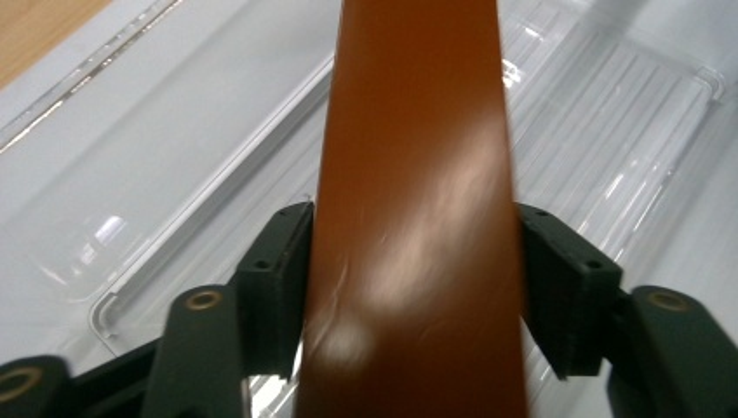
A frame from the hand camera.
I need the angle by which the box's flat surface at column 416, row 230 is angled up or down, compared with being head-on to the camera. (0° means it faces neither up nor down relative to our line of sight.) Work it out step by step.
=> Normal (right, down, forward): x=-0.02, y=-0.33, z=-0.94
Result: Up by 16°.
